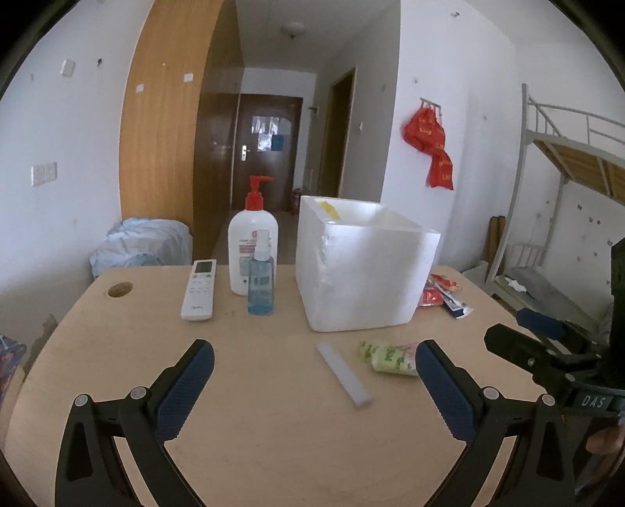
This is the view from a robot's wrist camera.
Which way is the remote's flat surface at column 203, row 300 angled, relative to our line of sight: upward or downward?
Up.

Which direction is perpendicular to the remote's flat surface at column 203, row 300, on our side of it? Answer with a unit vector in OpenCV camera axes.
[0.11, -0.91, -0.39]

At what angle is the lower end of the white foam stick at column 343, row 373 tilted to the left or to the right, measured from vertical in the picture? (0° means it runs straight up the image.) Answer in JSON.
{"direction": "right", "degrees": 36}

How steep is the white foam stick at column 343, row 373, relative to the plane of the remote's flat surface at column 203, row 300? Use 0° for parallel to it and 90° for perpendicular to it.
2°.

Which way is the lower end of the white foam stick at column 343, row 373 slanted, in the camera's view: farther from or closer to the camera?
Closer.

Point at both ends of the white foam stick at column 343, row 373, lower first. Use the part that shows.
column 366, row 405 and column 320, row 342

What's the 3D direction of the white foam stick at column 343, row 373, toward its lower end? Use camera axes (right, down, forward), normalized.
[0.41, 0.36, -0.84]

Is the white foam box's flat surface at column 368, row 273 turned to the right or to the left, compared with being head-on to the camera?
Right.

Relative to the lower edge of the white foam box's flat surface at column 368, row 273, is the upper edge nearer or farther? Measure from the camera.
Nearer.

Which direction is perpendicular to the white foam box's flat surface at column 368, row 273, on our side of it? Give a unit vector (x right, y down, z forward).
[0.19, 0.41, -0.89]

